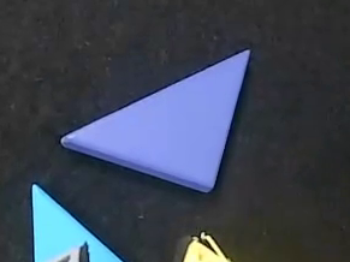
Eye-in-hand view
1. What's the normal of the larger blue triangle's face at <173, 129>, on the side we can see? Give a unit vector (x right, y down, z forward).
x=0.17, y=-0.30, z=-0.94
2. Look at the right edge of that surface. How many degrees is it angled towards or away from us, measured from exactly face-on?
10° away from us.
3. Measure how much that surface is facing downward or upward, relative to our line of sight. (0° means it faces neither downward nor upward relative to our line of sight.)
18° upward.
